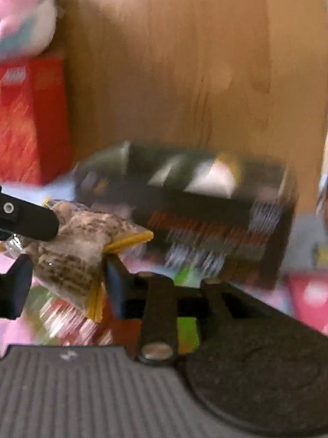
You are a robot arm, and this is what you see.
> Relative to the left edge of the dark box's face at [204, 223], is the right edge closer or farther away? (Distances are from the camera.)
closer
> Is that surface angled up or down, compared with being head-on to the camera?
down
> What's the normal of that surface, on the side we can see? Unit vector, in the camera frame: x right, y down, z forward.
x=-0.31, y=0.38, z=-0.87
